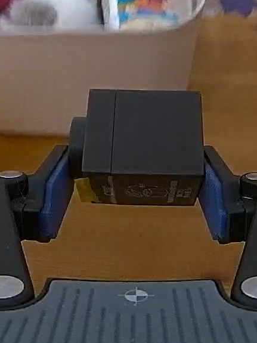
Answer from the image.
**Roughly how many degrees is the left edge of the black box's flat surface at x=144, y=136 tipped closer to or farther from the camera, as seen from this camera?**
3° farther.

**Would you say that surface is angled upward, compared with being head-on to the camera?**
Yes.

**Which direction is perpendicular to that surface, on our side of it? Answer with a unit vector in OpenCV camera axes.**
(-0.08, -0.45, -0.89)

